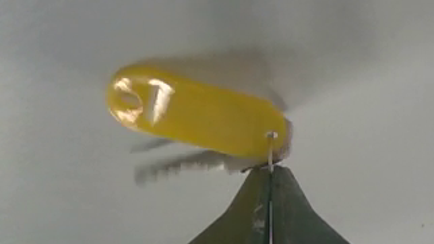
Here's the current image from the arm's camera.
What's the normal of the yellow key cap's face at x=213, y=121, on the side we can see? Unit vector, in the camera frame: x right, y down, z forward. x=0.20, y=0.65, z=-0.73
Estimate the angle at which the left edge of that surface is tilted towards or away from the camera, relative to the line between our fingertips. 17 degrees towards
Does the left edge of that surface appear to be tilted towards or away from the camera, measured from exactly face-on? towards
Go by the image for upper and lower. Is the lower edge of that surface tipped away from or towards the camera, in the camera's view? away
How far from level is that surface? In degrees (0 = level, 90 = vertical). 19 degrees
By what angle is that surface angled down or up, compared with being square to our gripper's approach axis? 8 degrees up
